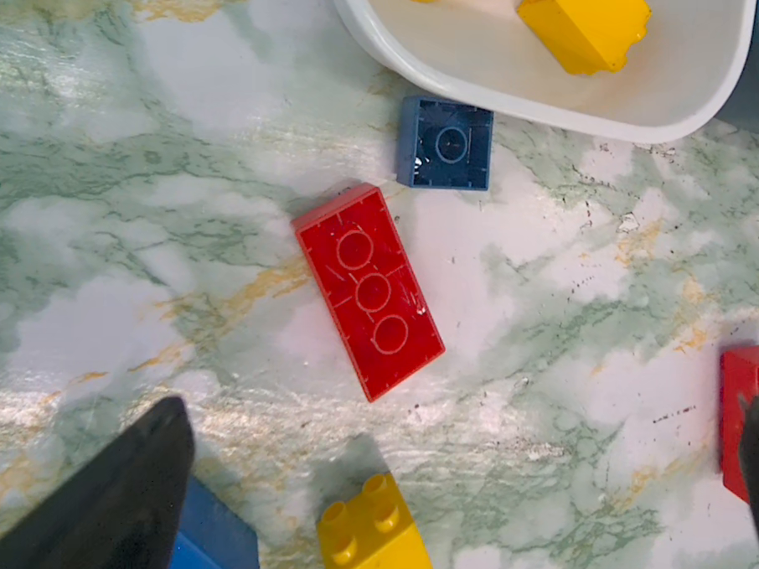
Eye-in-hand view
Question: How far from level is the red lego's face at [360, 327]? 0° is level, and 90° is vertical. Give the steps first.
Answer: Normal (right, down, forward): (0.28, 0.16, -0.95)
Up: (0.26, 0.25, -0.93)
Result: 6 deg.

